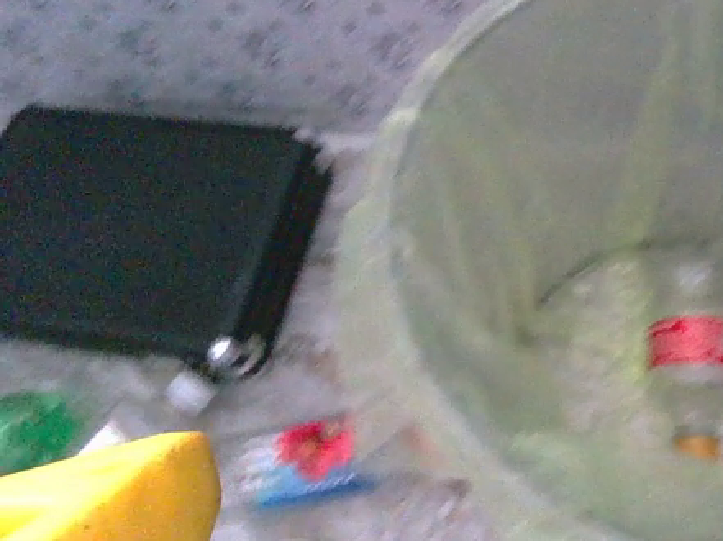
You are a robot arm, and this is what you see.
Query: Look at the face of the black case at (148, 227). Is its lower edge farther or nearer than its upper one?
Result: Nearer.
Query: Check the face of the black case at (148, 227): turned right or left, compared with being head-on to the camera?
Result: Left.
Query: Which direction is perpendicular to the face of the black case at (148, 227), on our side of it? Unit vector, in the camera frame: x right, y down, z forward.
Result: x=-0.31, y=-0.39, z=-0.87
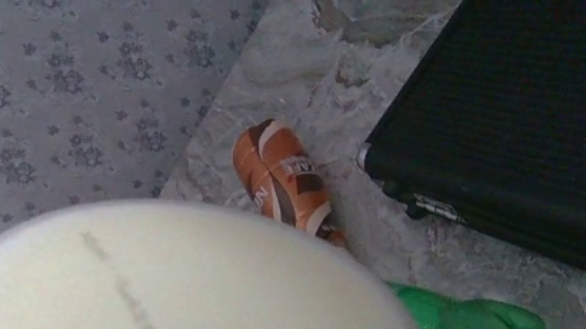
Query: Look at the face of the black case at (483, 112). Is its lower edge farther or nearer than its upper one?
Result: Nearer.
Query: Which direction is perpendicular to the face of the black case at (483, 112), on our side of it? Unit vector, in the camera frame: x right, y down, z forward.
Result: x=-0.61, y=-0.49, z=-0.63
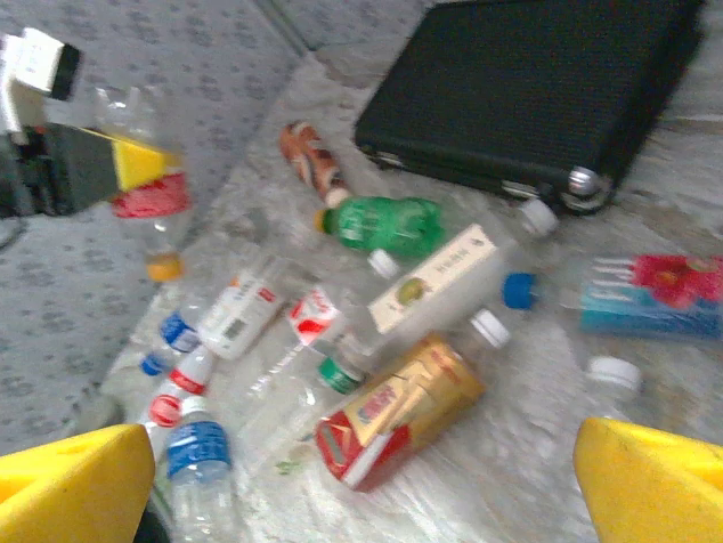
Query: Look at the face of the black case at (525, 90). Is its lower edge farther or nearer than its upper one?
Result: Nearer.
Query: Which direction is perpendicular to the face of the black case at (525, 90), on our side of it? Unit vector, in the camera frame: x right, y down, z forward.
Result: x=-0.56, y=-0.39, z=-0.73
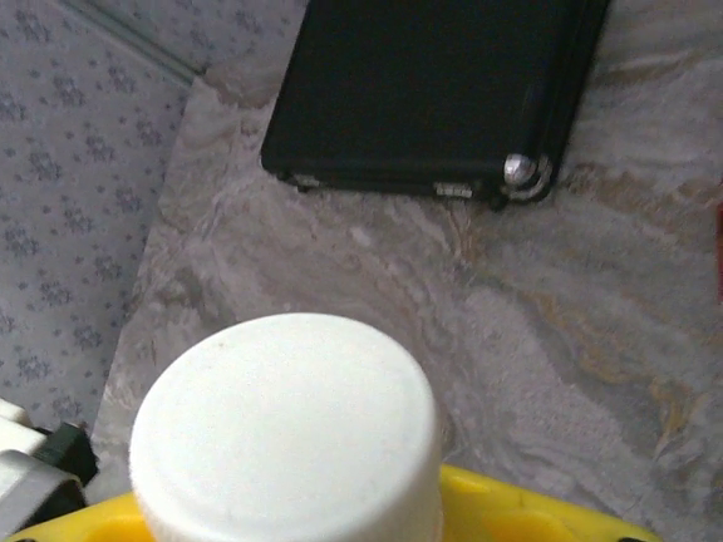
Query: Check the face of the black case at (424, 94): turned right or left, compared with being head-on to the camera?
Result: Left.
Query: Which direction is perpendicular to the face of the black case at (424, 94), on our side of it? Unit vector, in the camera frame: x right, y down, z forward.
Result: x=-0.59, y=-0.25, z=-0.77
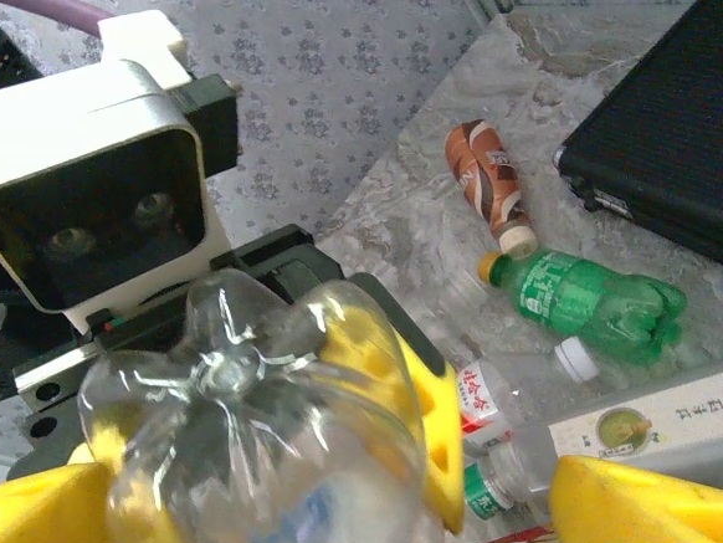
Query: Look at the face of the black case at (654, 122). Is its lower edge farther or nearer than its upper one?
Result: Nearer.
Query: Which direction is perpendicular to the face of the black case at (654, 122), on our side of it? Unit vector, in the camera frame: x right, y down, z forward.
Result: x=-0.63, y=-0.46, z=-0.63
